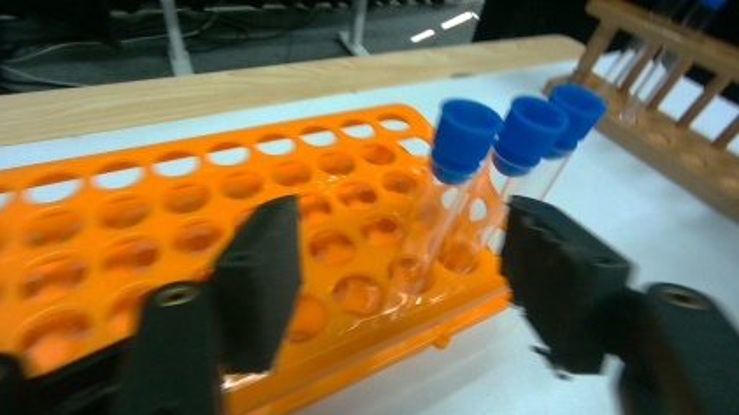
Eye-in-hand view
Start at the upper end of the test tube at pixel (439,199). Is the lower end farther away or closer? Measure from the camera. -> Farther away.
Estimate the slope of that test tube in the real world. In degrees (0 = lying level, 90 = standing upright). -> 88°.
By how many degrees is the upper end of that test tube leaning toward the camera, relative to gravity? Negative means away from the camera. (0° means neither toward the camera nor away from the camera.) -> 2
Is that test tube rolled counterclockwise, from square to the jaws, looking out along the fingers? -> No.
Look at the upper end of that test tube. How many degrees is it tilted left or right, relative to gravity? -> 0°.
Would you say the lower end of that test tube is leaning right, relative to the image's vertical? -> No.
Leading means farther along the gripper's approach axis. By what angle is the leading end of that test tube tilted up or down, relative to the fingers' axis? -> 58° down.
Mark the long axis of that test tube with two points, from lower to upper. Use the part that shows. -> (403,292) and (477,103)
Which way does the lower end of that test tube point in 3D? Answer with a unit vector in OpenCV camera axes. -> [-0.12, 0.65, 0.75]
